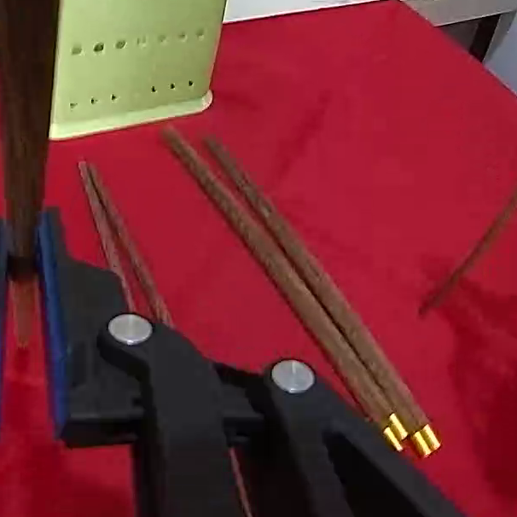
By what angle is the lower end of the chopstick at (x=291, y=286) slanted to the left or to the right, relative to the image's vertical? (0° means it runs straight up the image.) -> Right by 37°
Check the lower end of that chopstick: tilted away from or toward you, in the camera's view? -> Toward
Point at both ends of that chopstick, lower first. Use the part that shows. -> (x=403, y=446) and (x=165, y=129)
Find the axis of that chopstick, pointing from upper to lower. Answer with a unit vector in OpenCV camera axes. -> (0.58, 0.74, -0.34)
